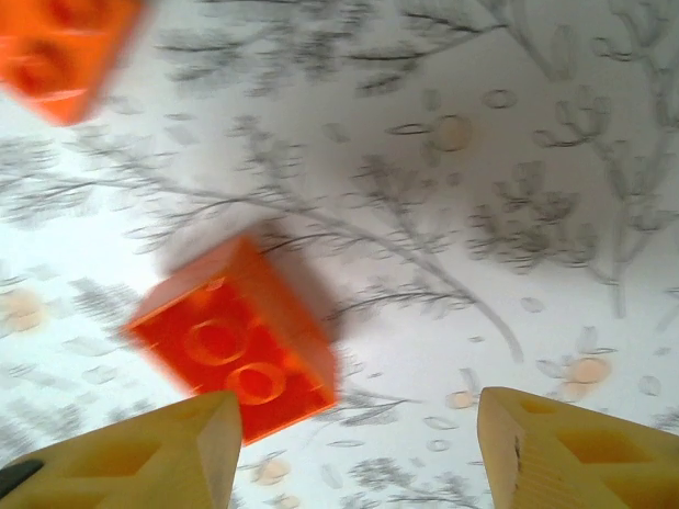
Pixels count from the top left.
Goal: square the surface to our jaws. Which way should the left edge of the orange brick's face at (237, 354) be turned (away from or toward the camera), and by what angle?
turn it 3 degrees away from the camera
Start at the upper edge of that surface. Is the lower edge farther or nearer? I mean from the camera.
farther
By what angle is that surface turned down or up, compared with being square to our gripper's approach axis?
2 degrees up
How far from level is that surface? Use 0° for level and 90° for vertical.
3 degrees
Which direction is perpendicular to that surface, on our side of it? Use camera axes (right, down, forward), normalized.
x=0.03, y=0.41, z=-0.91
